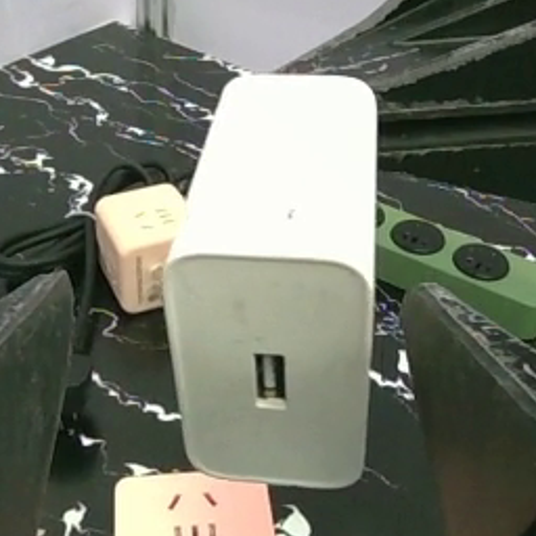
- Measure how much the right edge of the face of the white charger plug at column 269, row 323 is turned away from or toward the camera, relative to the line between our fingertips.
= 9° toward the camera
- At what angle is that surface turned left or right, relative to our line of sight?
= 10° left
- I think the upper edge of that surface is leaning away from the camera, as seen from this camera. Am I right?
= nope
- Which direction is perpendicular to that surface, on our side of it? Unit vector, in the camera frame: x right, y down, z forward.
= x=-0.14, y=0.61, z=-0.78
